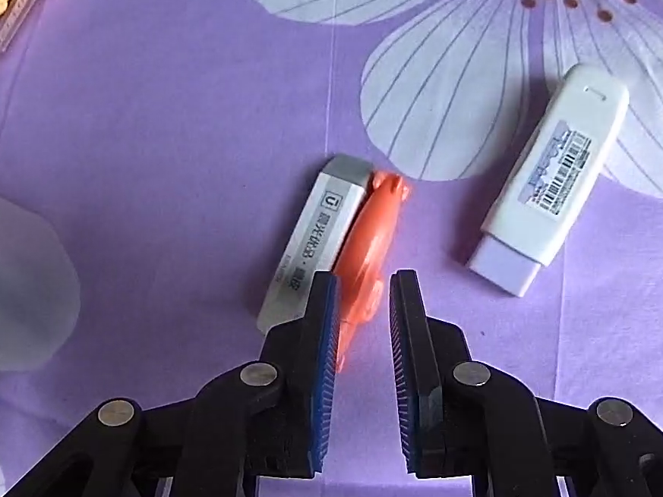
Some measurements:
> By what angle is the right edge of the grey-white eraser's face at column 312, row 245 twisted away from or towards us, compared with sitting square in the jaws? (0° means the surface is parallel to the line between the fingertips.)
9 degrees towards.
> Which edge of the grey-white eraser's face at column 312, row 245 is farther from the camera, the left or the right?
Left.
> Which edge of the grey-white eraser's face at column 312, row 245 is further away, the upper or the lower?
Upper.
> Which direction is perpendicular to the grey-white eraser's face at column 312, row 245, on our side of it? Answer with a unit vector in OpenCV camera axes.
(-0.23, -0.14, -0.96)
